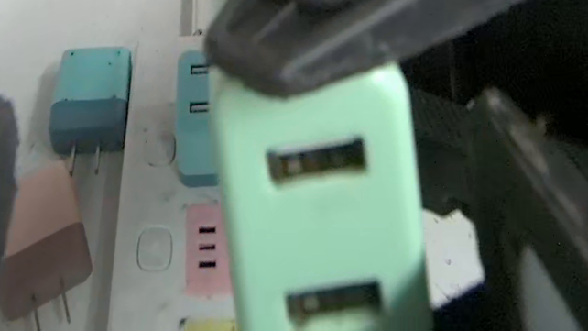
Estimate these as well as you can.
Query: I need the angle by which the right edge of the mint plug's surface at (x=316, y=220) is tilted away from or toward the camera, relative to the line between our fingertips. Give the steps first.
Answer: Normal (right, down, forward): x=0.05, y=0.58, z=-0.81
Line between the fingertips: x=1.00, y=-0.03, z=0.08
Result: 2 degrees toward the camera.
